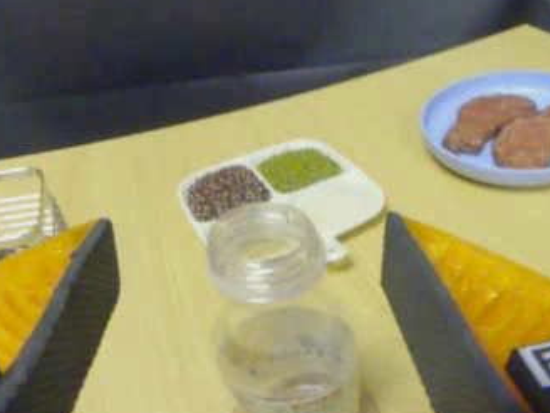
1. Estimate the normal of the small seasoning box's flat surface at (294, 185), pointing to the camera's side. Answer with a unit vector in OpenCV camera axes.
(-0.02, -0.69, -0.72)
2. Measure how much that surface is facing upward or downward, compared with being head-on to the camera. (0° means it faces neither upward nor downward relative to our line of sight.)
46° upward
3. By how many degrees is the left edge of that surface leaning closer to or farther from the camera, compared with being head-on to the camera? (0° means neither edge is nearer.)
0°
